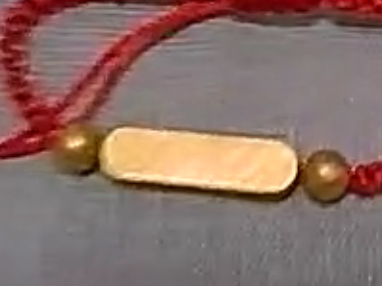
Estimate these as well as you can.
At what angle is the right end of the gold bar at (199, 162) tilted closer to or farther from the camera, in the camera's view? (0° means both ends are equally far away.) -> closer by 4 degrees
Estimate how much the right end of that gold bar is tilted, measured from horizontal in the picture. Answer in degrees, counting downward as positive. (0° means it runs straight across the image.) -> 6
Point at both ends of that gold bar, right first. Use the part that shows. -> (298, 173) and (99, 150)
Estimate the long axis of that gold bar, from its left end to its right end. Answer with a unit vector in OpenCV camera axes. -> (0.99, 0.11, -0.07)
